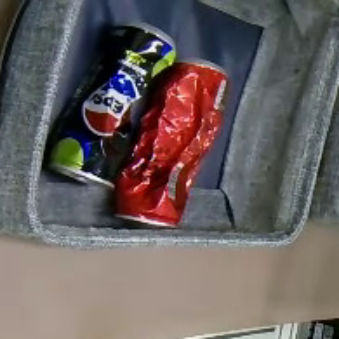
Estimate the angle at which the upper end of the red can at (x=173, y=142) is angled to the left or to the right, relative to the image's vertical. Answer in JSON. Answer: {"direction": "right", "degrees": 22}
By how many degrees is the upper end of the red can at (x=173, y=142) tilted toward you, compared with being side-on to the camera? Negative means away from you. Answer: -8
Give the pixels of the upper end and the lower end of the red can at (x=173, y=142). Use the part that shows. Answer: (x=208, y=62) and (x=143, y=224)
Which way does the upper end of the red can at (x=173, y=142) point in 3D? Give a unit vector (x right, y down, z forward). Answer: [0.33, -0.94, 0.10]
